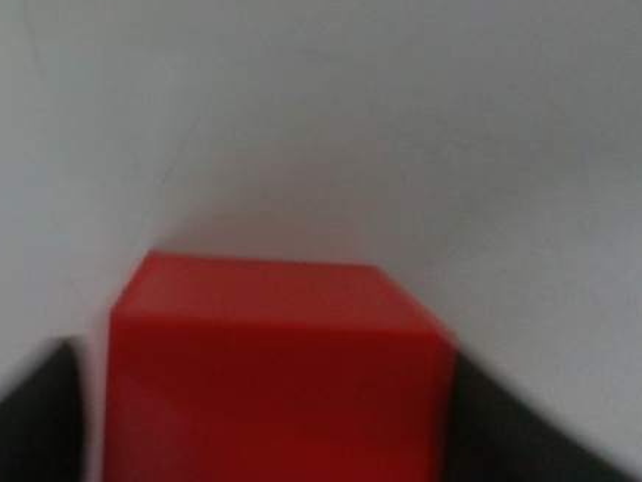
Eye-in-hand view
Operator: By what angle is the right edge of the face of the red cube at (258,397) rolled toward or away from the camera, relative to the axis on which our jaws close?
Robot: away from the camera by 2 degrees
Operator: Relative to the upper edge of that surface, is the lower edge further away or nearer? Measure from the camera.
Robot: further away
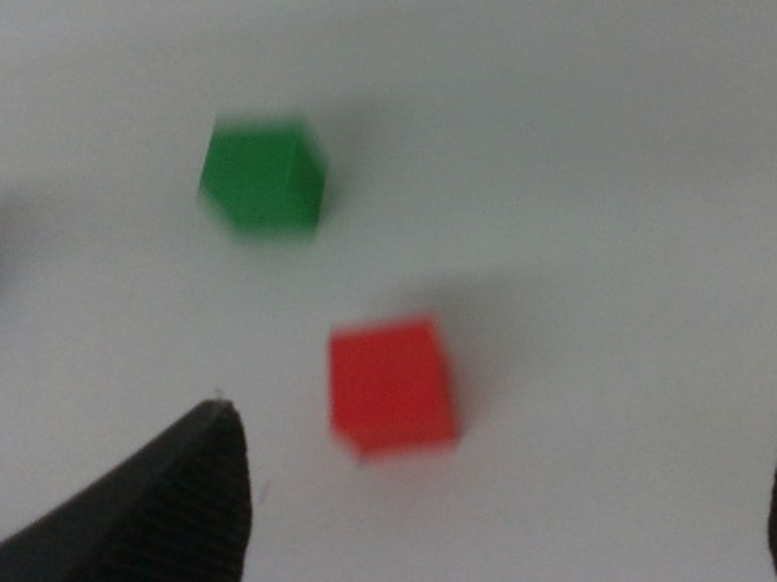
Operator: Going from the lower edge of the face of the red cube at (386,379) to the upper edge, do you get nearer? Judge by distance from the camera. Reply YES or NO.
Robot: NO
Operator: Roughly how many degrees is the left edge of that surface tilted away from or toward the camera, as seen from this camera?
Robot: away from the camera by 13 degrees
